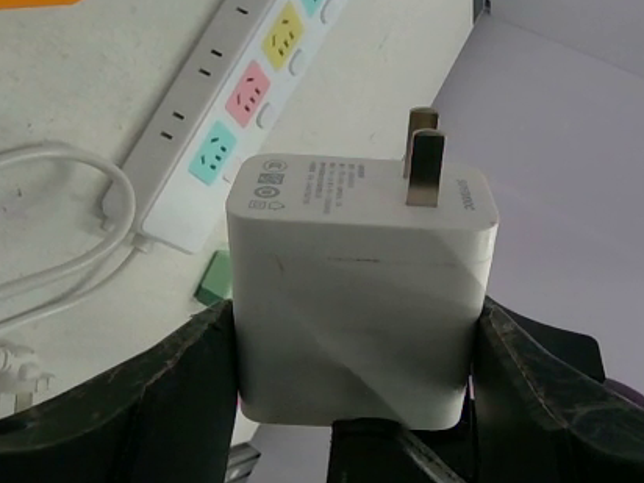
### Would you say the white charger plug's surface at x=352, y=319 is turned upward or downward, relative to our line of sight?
Down.

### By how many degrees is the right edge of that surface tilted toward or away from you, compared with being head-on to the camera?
Toward by 1°.

